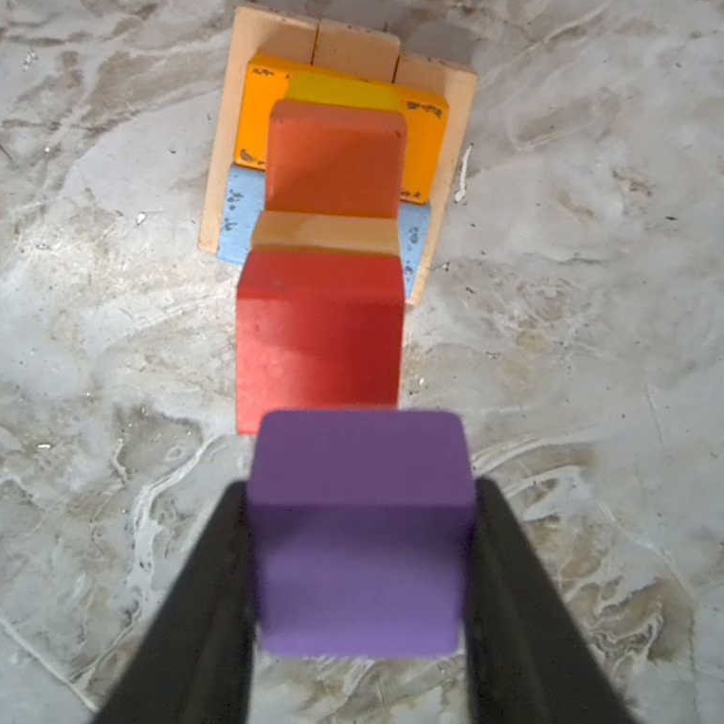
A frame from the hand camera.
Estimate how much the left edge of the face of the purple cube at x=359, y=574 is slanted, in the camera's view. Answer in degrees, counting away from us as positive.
-2

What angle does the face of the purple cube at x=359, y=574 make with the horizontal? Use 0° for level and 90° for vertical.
1°

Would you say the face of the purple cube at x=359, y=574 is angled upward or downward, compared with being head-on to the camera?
down

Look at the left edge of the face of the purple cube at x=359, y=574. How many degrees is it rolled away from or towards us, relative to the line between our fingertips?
towards by 1°

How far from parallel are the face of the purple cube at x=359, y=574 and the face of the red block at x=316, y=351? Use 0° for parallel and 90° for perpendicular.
3°

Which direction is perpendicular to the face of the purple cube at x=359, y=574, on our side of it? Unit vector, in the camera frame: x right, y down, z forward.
[0.03, 0.58, -0.82]

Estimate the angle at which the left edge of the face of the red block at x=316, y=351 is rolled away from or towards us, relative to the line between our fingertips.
towards by 1°

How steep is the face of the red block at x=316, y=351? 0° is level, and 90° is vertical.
3°

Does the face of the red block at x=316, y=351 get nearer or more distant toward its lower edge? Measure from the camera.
more distant

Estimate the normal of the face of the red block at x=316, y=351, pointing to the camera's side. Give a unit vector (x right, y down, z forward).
[0.03, 0.53, -0.84]

